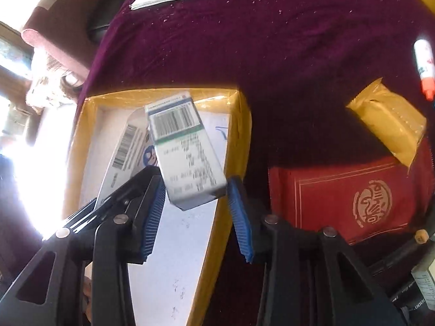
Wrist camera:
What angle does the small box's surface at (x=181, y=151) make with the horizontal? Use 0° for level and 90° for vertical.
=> 20°
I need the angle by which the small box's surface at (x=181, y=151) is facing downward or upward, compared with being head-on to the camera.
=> 24° upward
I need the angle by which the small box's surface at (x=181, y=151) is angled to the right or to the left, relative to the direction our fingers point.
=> 13° to the left
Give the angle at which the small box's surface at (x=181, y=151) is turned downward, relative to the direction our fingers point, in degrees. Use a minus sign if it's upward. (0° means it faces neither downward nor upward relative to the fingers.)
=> -44
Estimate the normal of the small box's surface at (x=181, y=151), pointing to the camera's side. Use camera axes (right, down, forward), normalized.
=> x=-0.05, y=-0.34, z=-0.94
